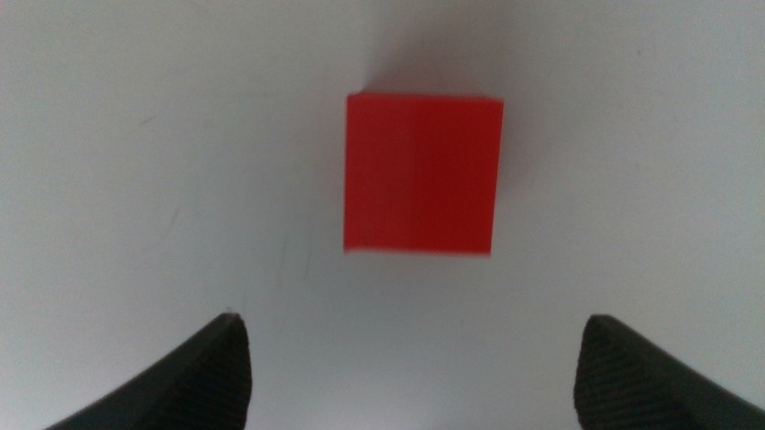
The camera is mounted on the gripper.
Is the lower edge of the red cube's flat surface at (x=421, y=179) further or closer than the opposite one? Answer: further
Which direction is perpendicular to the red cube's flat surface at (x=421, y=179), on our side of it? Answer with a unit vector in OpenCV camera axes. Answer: (-0.03, 0.23, -0.97)
